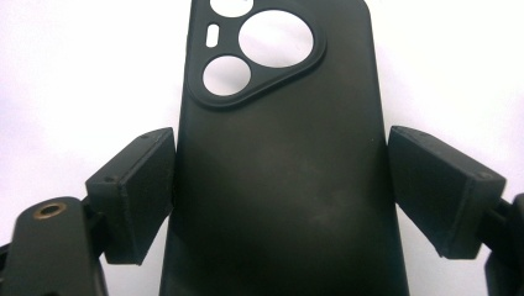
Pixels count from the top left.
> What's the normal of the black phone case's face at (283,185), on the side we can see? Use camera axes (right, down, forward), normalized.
x=-0.03, y=-0.26, z=-0.96
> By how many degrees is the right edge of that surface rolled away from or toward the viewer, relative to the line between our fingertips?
toward the viewer by 2°
